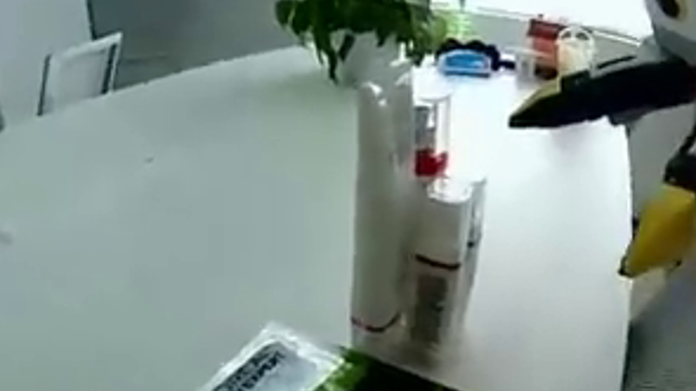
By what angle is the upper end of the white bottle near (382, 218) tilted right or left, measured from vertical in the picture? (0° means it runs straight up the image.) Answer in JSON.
{"direction": "right", "degrees": 4}
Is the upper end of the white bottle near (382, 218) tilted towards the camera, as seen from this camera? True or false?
True.
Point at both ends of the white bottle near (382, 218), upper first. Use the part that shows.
(387, 84) and (370, 351)
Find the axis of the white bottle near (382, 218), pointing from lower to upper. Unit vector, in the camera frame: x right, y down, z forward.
x=0.02, y=-0.91, z=-0.41
